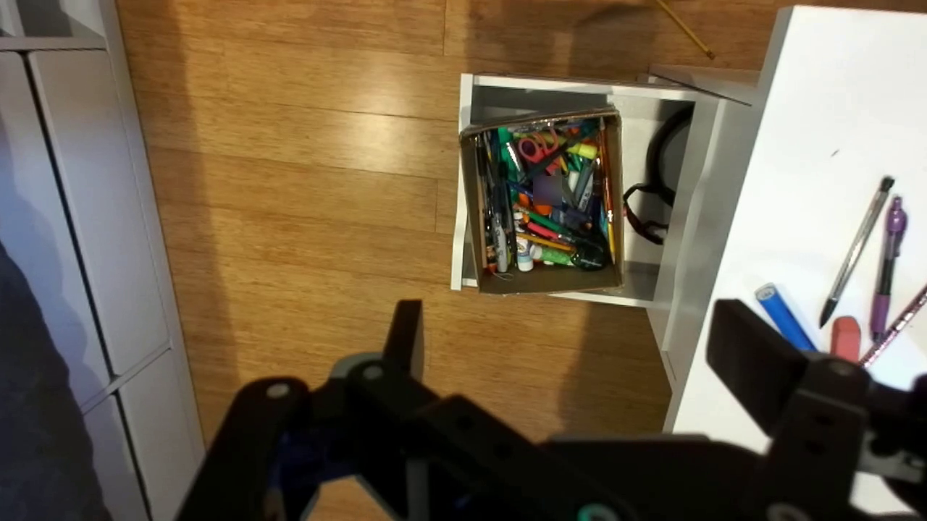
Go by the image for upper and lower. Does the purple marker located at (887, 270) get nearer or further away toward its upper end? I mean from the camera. Nearer
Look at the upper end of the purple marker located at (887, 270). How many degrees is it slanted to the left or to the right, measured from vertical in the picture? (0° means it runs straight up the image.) 10° right
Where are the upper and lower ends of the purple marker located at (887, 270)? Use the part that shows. (901, 196) and (874, 341)
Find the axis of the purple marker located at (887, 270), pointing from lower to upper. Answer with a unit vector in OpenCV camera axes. [-0.17, -0.90, -0.41]
